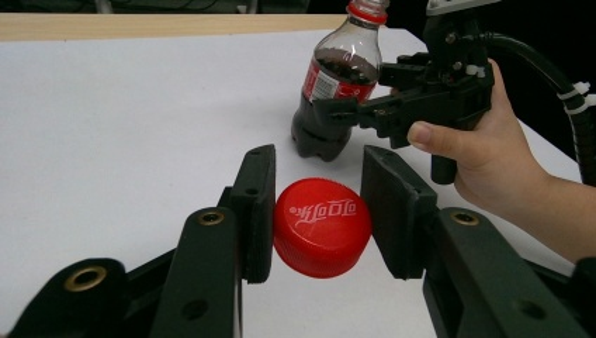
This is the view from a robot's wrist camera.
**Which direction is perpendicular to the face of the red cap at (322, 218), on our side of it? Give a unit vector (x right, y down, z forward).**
x=0.14, y=-0.66, z=-0.74

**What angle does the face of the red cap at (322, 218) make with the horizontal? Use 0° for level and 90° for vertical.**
8 degrees.

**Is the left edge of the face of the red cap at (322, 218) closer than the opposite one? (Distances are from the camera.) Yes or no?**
Yes.

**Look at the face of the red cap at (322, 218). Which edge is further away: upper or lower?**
Upper.

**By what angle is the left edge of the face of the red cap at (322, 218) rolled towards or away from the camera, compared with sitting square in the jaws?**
8 degrees towards.

